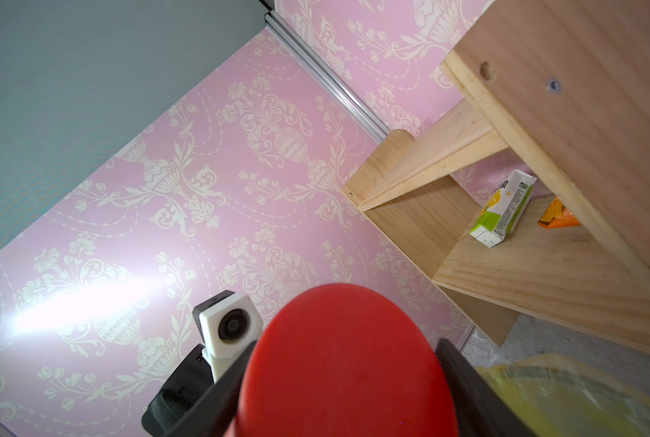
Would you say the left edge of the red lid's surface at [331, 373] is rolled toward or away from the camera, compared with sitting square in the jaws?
toward
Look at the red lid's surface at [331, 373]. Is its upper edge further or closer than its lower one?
further
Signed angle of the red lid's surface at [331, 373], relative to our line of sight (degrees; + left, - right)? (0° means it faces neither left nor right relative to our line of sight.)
-7
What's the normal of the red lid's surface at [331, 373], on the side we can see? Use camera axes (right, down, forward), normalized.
(0.10, -0.64, -0.76)
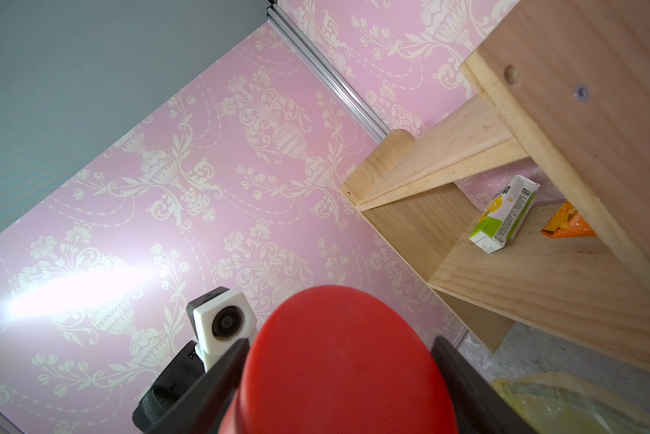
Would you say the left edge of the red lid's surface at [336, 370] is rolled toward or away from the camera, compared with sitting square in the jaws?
toward
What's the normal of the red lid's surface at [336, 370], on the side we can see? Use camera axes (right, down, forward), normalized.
(0.14, -0.74, -0.65)
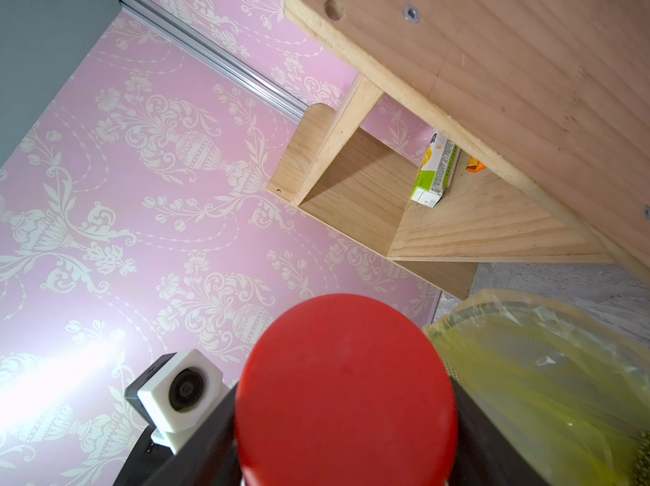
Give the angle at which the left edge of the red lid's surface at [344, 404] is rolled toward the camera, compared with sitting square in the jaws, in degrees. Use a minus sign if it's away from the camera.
4
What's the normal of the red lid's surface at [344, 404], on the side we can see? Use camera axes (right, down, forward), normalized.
(0.02, -0.59, -0.81)
